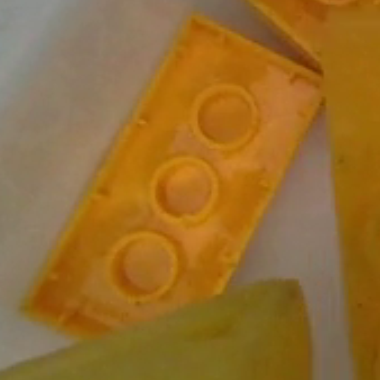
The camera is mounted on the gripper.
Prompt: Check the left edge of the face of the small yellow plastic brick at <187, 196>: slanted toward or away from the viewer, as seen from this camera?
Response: Away

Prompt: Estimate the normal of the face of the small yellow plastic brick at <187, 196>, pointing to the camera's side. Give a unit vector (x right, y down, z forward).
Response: (-0.16, -0.02, -0.99)

